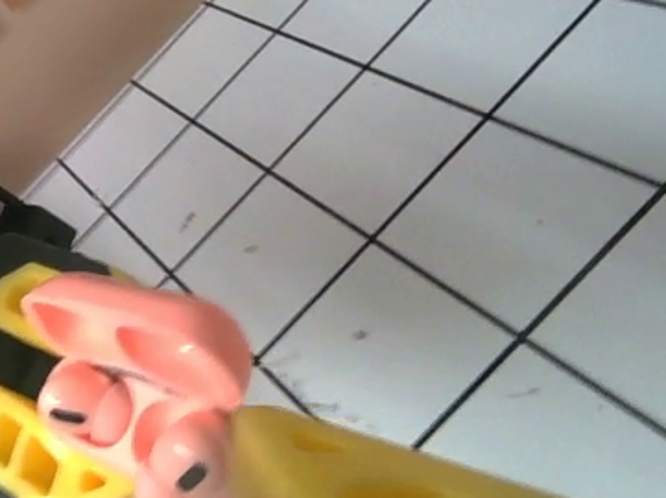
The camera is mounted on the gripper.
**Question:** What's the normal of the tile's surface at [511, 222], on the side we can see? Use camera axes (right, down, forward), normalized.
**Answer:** (-0.37, -0.48, -0.79)

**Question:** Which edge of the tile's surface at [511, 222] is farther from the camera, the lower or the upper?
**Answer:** The upper edge

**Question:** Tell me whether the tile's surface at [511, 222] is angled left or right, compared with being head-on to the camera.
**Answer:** Left

